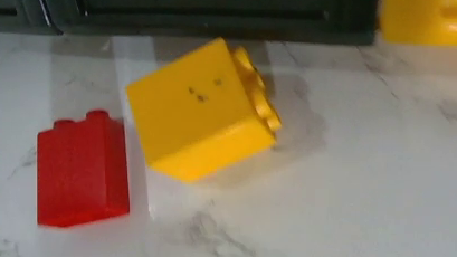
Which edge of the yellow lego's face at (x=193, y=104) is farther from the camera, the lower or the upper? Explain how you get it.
Normal (right, down, forward): [-0.31, -0.27, -0.91]
Result: The upper edge
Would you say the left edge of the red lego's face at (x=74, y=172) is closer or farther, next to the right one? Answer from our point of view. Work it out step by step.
Normal (right, down, forward): [-0.32, -0.27, -0.91]
Result: Farther
